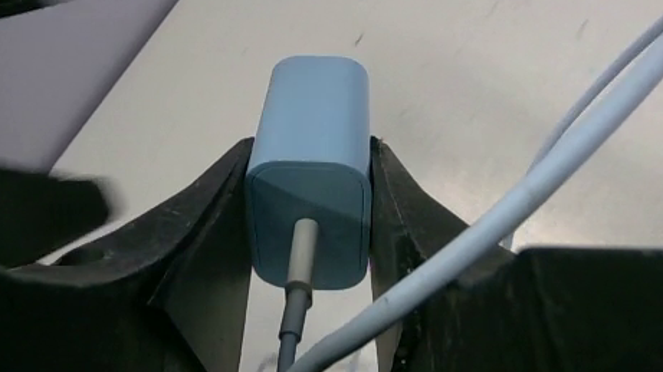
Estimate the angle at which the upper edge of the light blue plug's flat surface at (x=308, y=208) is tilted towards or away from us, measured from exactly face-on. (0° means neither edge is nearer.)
40° towards.
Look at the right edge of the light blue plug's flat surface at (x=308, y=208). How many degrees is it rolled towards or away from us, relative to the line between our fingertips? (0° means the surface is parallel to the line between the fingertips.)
3° towards.
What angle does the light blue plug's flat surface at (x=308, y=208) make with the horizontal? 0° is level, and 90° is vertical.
59°.
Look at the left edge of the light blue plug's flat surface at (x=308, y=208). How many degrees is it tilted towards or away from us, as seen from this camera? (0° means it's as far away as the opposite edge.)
7° away.
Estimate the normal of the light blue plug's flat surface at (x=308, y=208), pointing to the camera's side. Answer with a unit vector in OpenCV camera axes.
(-0.06, 0.62, -0.79)
